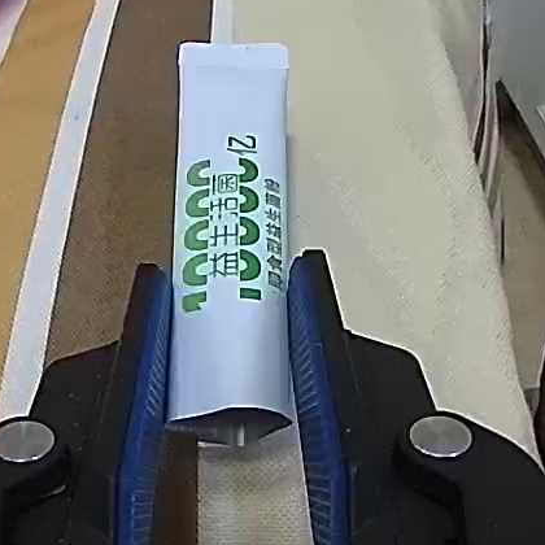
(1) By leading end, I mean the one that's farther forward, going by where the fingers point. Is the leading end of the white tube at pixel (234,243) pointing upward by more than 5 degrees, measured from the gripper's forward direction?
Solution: Yes
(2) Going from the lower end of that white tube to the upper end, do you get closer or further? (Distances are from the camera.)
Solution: Further
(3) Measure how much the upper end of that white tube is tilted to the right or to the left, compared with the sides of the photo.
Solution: 0 degrees
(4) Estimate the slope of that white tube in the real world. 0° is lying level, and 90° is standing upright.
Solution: 4 degrees
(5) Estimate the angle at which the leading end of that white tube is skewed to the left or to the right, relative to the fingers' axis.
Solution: 0 degrees
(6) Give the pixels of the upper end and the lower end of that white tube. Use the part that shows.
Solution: (232,42) and (235,443)
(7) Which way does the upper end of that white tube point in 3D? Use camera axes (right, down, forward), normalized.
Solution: x=-0.04, y=-0.81, z=0.58
